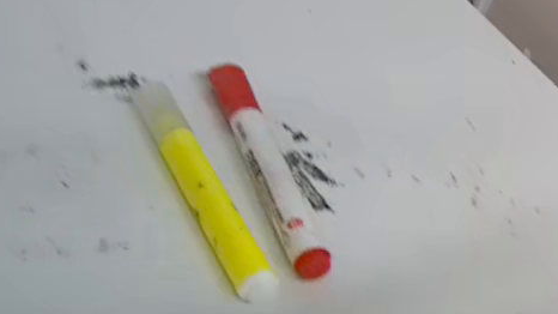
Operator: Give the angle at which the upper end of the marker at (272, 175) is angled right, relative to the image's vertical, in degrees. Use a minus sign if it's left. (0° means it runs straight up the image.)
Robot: -24
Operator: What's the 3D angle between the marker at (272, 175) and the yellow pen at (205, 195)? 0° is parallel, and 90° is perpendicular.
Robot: 6°
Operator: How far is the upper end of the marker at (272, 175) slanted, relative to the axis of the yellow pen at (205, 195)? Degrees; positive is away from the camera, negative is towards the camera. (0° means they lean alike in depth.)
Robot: 3
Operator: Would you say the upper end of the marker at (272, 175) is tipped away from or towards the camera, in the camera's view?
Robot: away from the camera
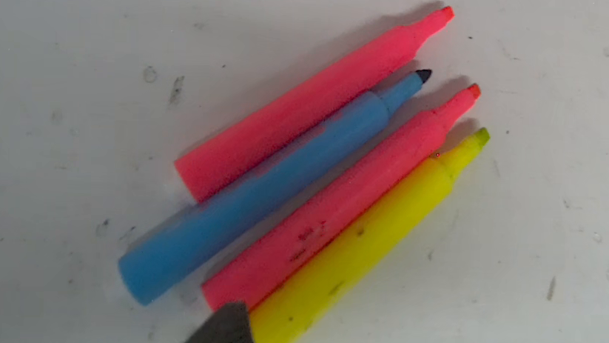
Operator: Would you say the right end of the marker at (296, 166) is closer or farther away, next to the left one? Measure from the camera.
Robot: farther away
